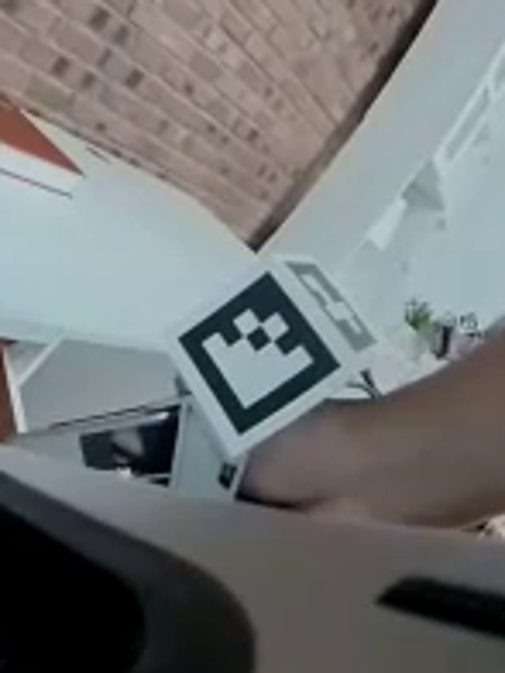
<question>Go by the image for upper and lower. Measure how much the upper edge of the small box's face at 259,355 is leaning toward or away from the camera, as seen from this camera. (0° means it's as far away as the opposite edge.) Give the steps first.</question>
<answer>Normal (right, down, forward): [-0.09, -0.15, -0.98]
Result: away from the camera by 7°</answer>
